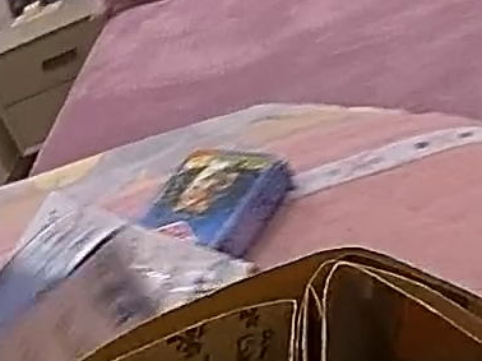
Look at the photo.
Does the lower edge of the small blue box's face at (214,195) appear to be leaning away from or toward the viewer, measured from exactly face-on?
Toward the viewer
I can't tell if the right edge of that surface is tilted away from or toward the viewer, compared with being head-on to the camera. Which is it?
Toward the viewer
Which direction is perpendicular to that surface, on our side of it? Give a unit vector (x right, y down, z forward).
(-0.37, -0.74, -0.56)
